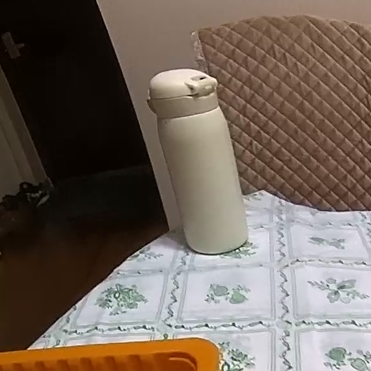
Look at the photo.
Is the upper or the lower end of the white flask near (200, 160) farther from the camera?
The lower end.
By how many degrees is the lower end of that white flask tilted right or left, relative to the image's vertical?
13° right.
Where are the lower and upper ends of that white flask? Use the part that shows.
(219, 253) and (176, 69)
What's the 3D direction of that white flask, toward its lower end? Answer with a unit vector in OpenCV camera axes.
x=0.20, y=0.91, z=0.37
